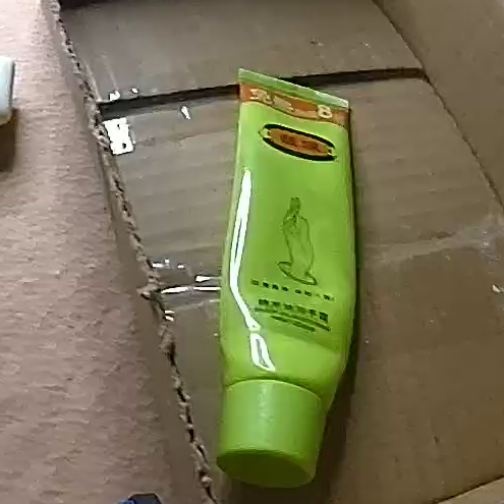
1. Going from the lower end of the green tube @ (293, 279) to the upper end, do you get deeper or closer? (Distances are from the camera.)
Deeper.
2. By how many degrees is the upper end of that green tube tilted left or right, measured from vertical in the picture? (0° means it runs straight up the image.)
4° right.
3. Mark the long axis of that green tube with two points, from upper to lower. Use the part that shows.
(296, 70) and (264, 485)
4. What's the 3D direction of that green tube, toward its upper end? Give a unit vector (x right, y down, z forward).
(0.10, -0.74, 0.66)
